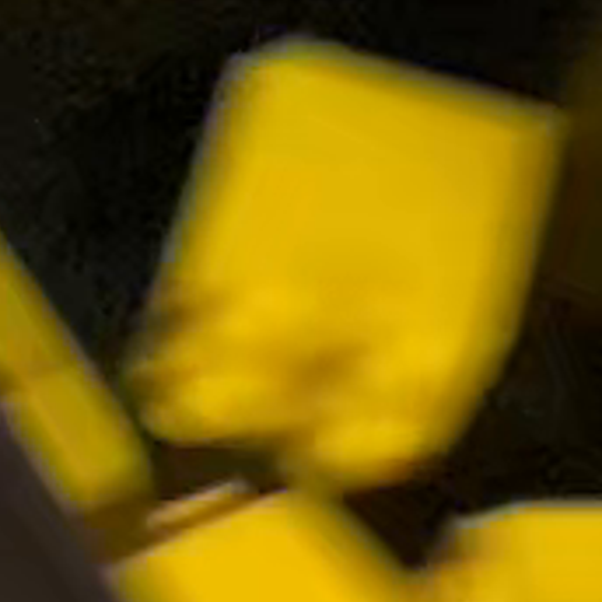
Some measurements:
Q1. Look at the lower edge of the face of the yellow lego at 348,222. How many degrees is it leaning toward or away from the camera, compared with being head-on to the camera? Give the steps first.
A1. Normal (right, down, forward): x=0.21, y=-0.48, z=-0.85
Result: Toward the camera by 31 degrees

